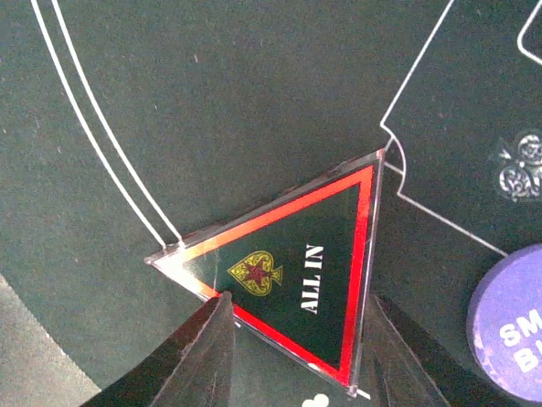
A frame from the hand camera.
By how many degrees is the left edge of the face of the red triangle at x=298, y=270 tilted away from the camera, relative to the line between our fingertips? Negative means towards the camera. 3
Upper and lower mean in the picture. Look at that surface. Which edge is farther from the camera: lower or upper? Lower
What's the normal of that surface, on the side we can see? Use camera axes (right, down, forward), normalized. (-0.13, 0.23, -0.96)
